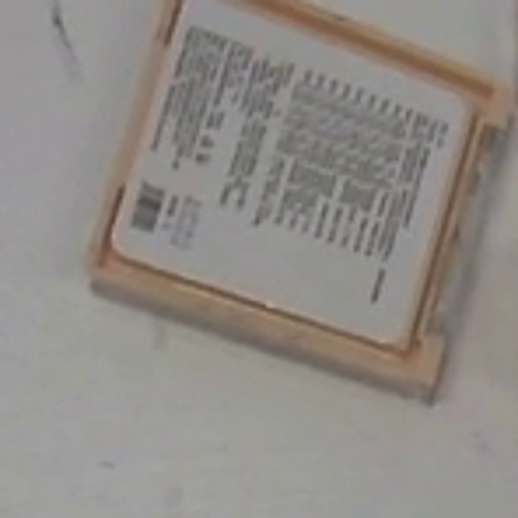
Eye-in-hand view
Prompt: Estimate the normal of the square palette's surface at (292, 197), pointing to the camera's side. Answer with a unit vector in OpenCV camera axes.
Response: [-0.04, -0.41, -0.91]

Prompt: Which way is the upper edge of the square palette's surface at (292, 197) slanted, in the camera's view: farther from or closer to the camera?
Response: farther

